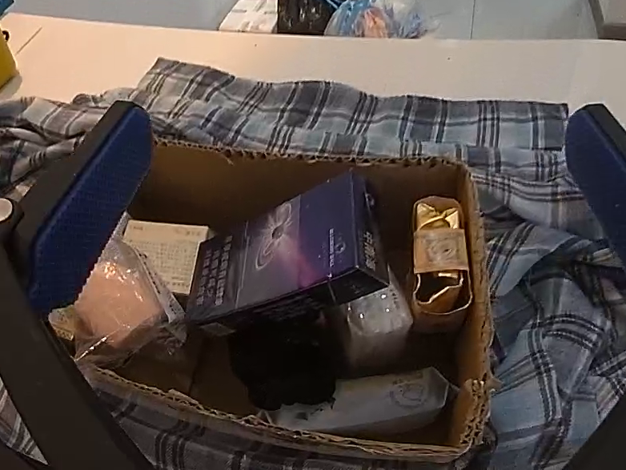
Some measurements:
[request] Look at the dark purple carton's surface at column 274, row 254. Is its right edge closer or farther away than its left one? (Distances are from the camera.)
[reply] closer
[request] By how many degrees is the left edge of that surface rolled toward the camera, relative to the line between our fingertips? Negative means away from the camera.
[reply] -35
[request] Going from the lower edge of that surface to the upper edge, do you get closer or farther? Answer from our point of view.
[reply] farther
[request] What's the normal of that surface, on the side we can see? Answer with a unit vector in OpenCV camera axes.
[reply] x=-0.62, y=-0.42, z=-0.66
